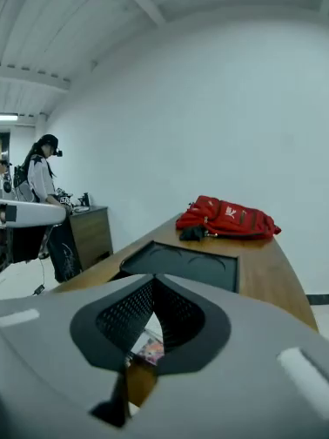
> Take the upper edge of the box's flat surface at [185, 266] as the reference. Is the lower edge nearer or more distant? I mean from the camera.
Nearer.
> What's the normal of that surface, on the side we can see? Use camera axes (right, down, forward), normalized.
[-0.07, -0.95, -0.32]
